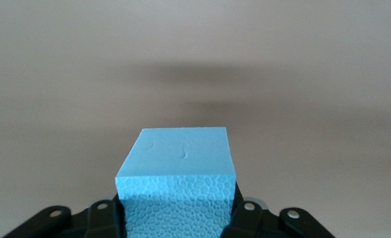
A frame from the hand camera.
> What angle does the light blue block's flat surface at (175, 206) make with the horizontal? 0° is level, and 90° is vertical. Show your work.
Normal (right, down, forward): [0.02, 0.29, -0.96]
Up: [0.04, 0.39, -0.92]
Result: 6 degrees.
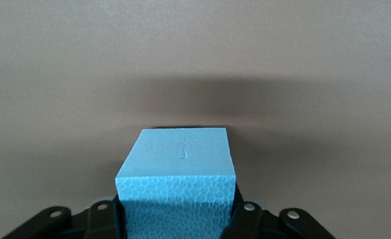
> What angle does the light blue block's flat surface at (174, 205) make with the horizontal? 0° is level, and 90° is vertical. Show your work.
Normal (right, down, forward): [0.04, 0.41, -0.91]
Up: [0.01, 0.32, -0.95]
Result: 6 degrees.
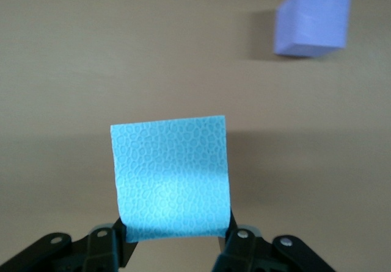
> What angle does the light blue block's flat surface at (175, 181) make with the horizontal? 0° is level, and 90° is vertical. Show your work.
Normal (right, down, forward): [-0.05, 0.09, -1.00]
Up: [0.04, 0.14, -0.99]
Result: 6 degrees.
